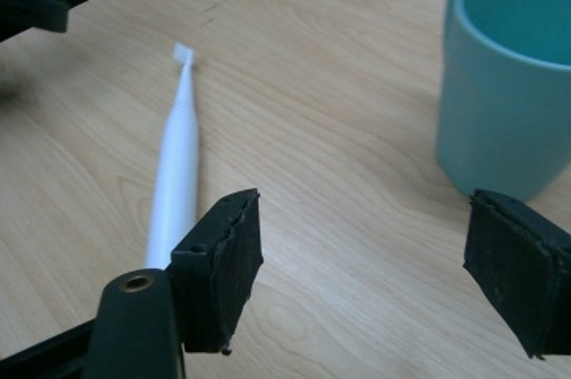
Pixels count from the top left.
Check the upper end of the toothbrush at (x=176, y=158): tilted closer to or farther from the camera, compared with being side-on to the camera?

farther from the camera

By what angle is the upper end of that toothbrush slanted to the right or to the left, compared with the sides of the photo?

to the right by 7°

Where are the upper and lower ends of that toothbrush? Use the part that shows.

(x=190, y=46) and (x=164, y=268)

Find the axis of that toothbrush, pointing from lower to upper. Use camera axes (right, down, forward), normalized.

(-0.10, -0.79, 0.61)

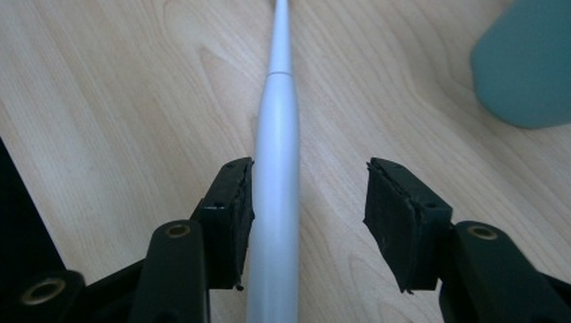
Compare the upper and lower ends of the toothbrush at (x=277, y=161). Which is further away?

the upper end

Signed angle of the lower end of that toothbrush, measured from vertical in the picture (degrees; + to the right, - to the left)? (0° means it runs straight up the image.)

-2

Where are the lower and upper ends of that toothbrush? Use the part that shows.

(x=272, y=322) and (x=282, y=0)

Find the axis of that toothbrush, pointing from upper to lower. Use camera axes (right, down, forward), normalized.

(-0.02, 0.96, -0.27)

